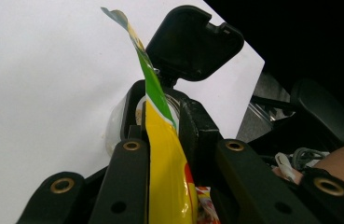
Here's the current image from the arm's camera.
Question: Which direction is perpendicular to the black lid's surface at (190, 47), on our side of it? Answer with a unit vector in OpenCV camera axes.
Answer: (-0.04, 0.87, -0.48)

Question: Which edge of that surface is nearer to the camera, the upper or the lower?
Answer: the upper edge

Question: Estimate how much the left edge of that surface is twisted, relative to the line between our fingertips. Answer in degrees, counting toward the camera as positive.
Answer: -5

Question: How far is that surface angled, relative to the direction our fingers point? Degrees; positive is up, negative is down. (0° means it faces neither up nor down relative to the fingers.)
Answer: -44

